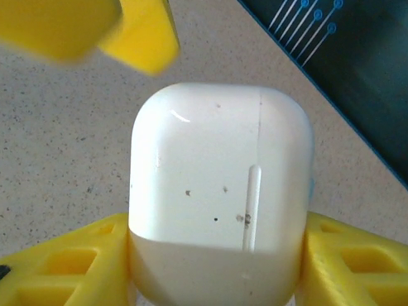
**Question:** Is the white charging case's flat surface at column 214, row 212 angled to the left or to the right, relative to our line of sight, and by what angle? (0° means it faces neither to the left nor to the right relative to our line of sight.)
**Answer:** 3 degrees left

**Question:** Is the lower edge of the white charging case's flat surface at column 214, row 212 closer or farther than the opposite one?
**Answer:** Farther

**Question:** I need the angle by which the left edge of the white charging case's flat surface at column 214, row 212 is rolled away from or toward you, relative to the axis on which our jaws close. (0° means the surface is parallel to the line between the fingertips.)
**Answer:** 3 degrees away

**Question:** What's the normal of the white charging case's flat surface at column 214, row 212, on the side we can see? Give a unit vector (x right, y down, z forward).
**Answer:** (-0.08, 0.20, -0.98)

